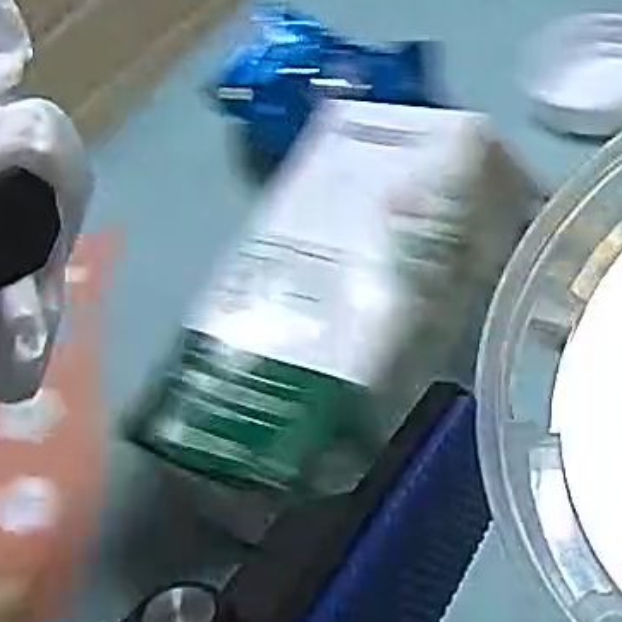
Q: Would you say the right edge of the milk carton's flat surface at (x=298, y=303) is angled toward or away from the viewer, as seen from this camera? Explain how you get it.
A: Normal (right, down, forward): [-0.35, -0.57, -0.75]
Result: Toward.
